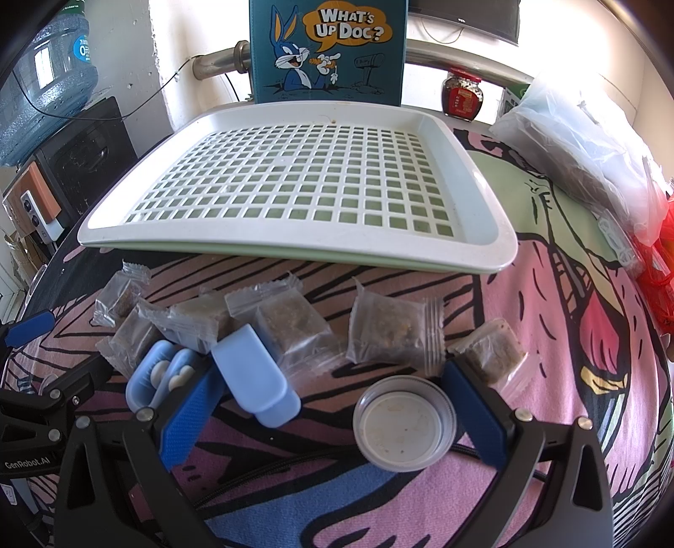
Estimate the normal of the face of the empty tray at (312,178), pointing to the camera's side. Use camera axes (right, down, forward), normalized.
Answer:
x=0.01, y=-0.62, z=-0.78
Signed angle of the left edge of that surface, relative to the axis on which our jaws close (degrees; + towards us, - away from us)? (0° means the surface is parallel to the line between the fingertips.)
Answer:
0
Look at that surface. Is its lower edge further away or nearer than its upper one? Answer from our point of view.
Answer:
Nearer
